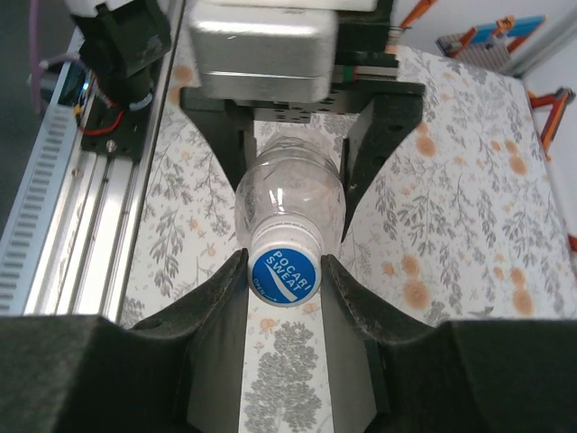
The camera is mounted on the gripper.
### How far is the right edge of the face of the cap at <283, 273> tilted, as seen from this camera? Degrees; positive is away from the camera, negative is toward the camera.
-4

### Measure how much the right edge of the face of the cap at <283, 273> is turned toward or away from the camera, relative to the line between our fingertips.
Toward by 2°.

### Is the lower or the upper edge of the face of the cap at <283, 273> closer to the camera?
Upper.

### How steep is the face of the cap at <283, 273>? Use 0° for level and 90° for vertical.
44°.

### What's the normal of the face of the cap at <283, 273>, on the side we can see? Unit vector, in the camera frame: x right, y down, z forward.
(-0.04, 0.33, -0.94)

